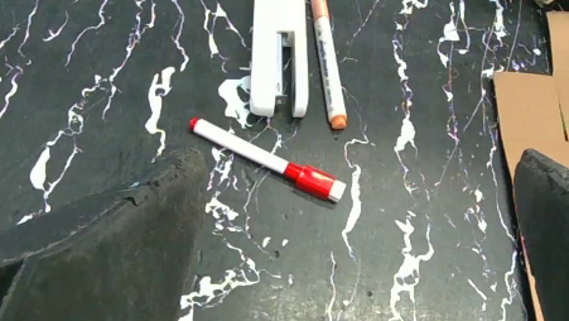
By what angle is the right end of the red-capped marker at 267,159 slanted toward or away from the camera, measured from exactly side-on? Toward by 9 deg
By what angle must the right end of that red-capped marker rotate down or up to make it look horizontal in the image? Turn it up by 26 deg
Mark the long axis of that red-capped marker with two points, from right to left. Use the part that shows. 341,195 and 190,122
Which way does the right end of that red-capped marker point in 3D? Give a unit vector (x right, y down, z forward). [0.89, 0.44, -0.13]
